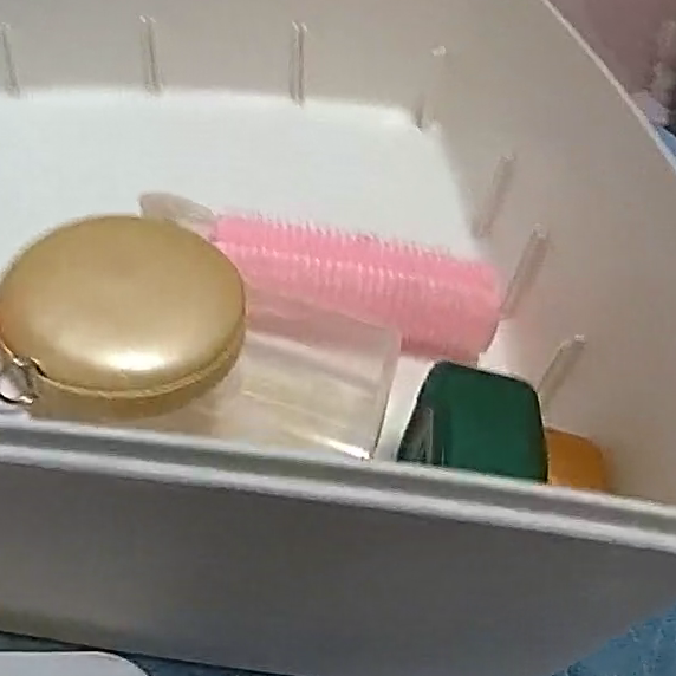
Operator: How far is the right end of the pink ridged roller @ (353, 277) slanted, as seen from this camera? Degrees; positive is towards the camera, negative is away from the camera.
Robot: -7
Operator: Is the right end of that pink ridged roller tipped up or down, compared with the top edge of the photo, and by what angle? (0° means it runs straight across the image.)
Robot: Down by 17 degrees
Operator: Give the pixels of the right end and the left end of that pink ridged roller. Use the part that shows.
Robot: (498, 326) and (204, 238)
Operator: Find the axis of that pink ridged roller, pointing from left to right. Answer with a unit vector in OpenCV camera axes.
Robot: (0.96, 0.25, 0.12)
